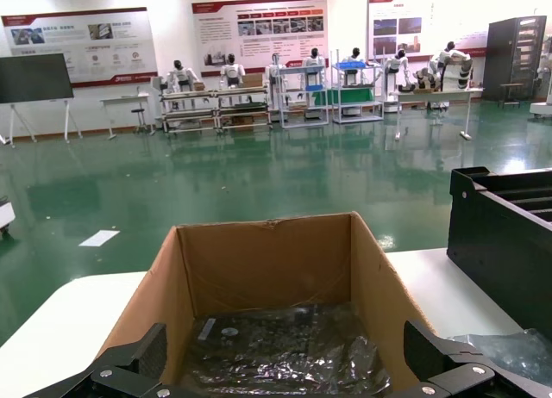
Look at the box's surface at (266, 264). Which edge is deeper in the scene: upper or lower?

lower

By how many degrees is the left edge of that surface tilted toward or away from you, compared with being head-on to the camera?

away by 1 degree

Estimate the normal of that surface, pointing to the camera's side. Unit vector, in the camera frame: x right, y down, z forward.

[0.00, 0.33, -0.95]

